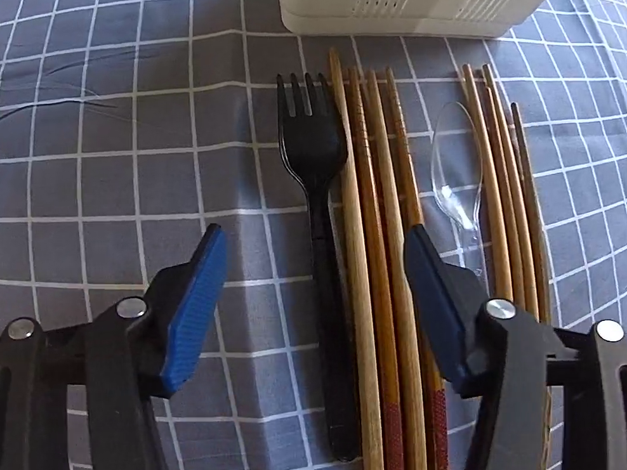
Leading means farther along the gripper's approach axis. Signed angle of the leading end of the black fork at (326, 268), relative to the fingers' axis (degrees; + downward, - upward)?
-55
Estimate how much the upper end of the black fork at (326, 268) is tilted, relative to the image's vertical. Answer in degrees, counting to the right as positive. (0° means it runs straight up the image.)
-6
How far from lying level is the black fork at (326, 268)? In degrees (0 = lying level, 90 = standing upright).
1 degree
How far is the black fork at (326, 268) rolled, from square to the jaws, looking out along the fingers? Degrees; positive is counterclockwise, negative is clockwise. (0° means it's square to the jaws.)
7
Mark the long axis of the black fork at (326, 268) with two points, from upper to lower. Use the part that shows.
(306, 72) and (347, 460)
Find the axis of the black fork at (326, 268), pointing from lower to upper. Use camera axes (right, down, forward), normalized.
(-0.10, -0.99, 0.09)
